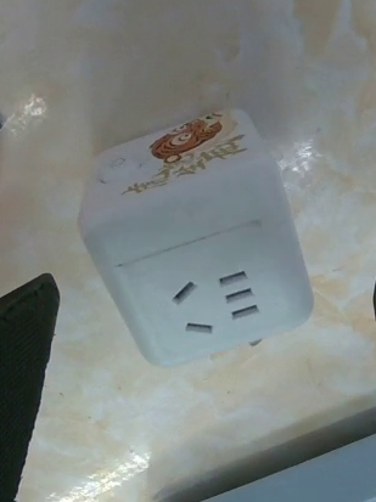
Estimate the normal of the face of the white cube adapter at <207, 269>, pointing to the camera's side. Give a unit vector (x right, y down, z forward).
[0.07, 0.53, -0.84]
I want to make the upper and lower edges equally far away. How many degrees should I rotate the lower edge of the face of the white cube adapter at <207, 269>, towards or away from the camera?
Turn it towards the camera by 34°
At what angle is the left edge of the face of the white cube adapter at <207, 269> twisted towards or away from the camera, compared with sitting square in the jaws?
Towards by 7°
